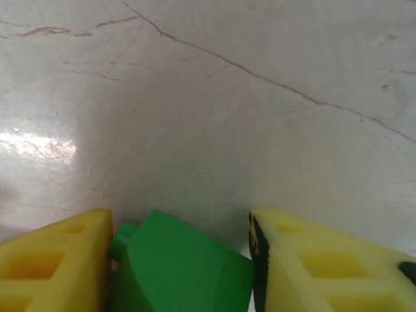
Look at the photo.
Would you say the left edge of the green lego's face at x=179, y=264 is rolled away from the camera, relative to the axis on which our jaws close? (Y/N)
N
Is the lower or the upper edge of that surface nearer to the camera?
The lower edge
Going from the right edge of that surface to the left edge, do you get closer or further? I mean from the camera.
Closer
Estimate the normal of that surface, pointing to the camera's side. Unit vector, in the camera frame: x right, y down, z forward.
x=0.24, y=-0.83, z=-0.50
